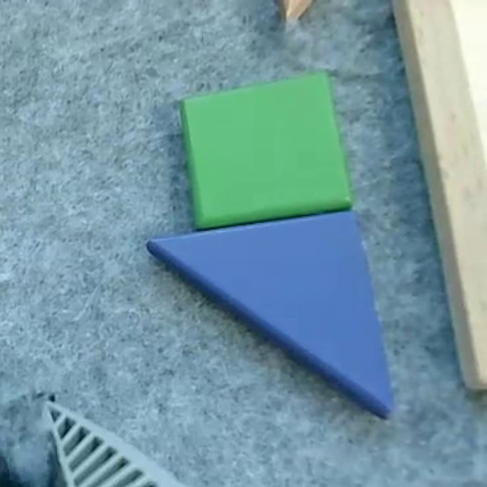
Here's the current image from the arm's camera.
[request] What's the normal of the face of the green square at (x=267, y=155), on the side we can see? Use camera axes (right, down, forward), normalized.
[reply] x=0.02, y=-0.31, z=-0.95
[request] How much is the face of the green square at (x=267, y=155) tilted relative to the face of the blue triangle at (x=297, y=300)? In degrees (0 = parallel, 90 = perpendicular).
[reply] 0°.
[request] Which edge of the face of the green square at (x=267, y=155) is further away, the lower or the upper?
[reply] Upper.
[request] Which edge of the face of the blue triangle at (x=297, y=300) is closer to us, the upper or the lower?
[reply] Lower.
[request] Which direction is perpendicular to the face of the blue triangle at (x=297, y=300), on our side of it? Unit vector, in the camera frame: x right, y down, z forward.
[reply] x=0.02, y=-0.31, z=-0.95
